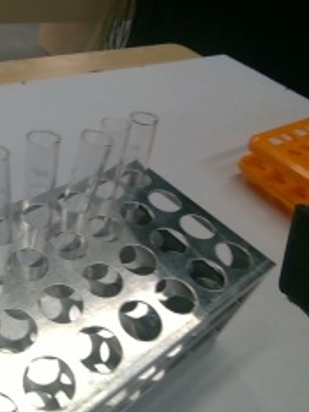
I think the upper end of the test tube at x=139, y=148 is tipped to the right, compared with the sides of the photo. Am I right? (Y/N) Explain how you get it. Ends: upper x=147, y=112; lower x=130, y=184
Result: Y
